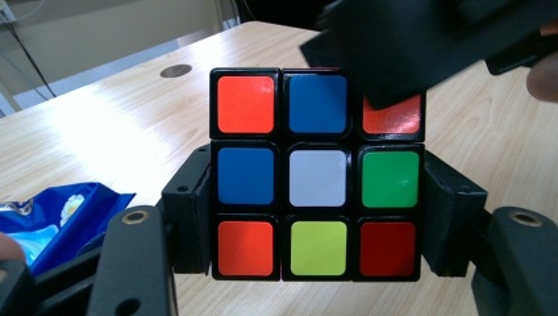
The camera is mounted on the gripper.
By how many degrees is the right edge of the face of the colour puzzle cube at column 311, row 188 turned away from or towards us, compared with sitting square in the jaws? Towards us by 4 degrees
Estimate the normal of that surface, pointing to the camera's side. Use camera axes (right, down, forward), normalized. [-0.07, 0.06, -1.00]
